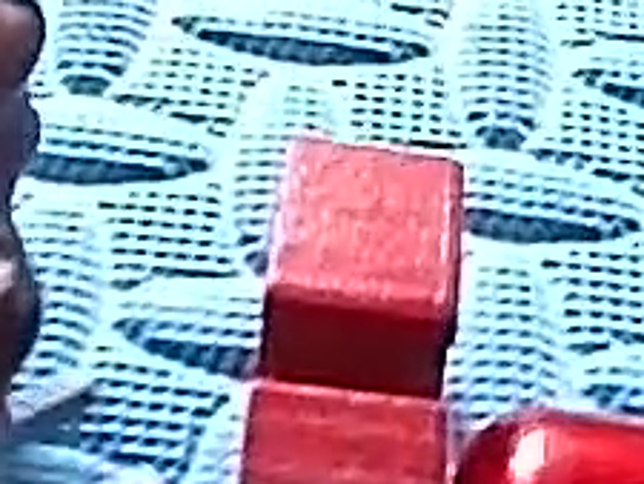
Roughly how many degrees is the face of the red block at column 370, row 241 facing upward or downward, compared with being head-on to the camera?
50° up.
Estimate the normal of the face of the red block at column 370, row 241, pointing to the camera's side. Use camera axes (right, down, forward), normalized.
(0.10, -0.76, -0.64)
